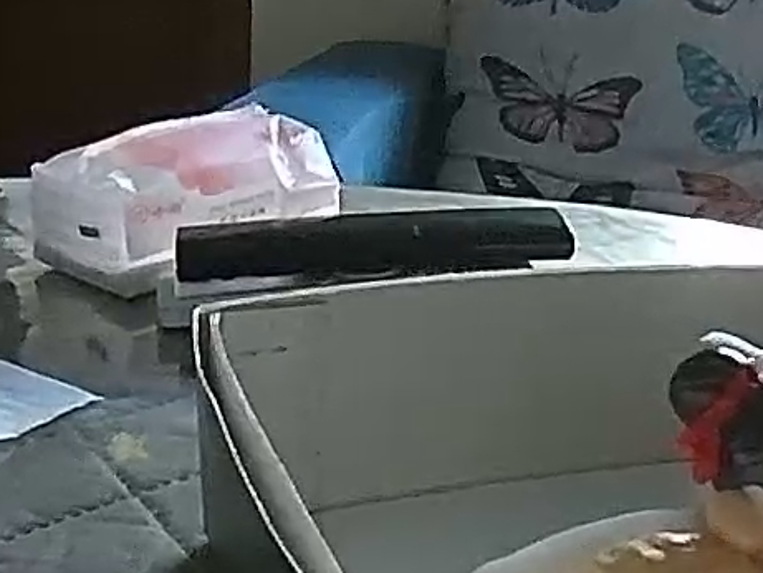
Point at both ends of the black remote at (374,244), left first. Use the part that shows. (175,258) and (575,240)
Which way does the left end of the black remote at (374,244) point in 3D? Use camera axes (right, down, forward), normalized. (-0.99, 0.04, -0.11)
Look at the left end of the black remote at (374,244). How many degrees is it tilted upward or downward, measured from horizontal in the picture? 3 degrees down
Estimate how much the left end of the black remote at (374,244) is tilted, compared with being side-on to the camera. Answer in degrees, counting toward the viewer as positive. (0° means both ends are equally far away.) 7
